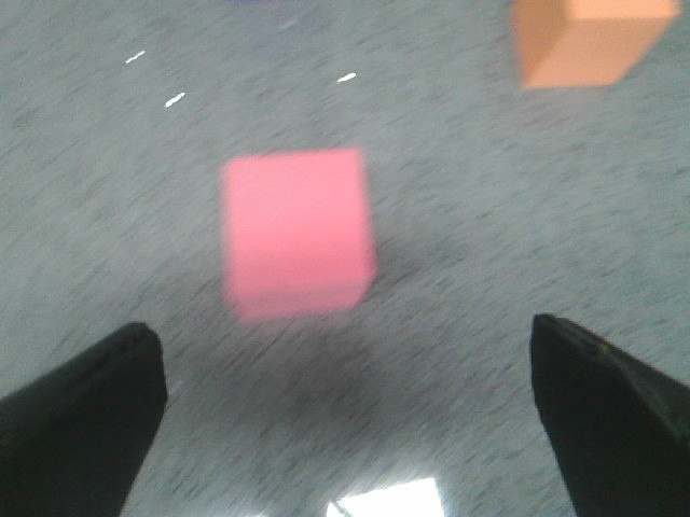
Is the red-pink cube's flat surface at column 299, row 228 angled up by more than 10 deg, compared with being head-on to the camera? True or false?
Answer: true
